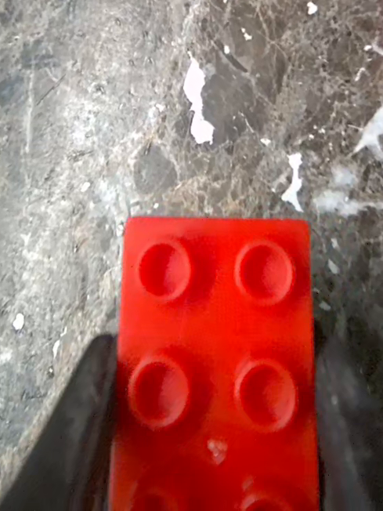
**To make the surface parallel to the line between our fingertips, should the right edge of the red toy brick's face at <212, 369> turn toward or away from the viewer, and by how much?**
Turn it away from the viewer by 2 deg

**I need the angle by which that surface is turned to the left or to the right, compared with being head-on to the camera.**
To the left by 2 deg

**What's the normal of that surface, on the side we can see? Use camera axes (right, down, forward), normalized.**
[-0.06, 0.05, -1.00]

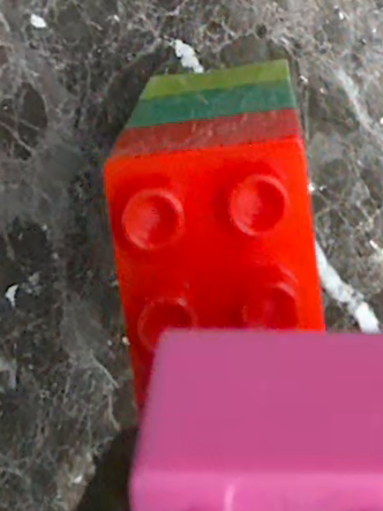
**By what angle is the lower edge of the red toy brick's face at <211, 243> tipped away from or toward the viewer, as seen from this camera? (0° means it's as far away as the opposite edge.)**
Away from the viewer by 17 deg

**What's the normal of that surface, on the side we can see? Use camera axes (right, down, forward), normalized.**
[-0.09, 0.31, -0.95]

